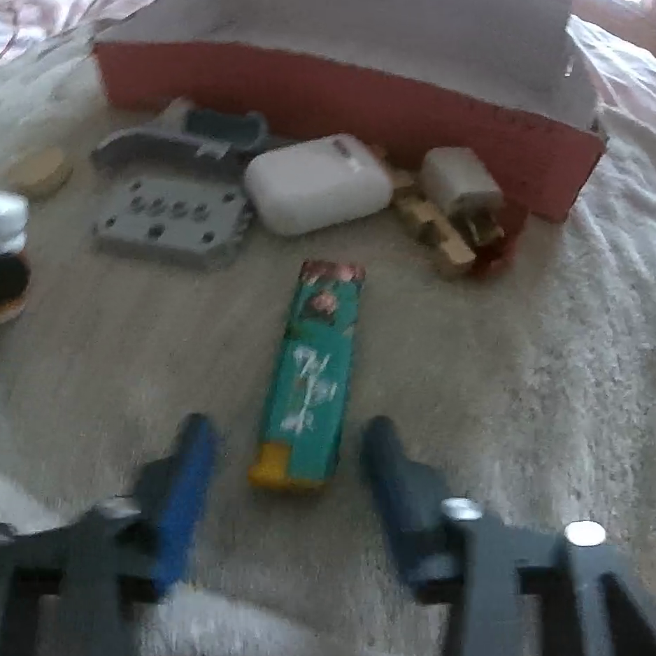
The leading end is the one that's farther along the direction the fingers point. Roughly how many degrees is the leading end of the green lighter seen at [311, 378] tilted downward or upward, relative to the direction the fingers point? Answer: 43 degrees upward
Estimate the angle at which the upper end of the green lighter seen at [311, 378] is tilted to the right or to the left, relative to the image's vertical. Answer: 11 degrees to the right
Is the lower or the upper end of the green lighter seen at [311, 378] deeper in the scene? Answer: the upper end
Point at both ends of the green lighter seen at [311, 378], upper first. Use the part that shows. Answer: [333, 261] and [287, 493]
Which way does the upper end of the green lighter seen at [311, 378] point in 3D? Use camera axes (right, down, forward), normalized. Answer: (0.15, -0.84, 0.52)
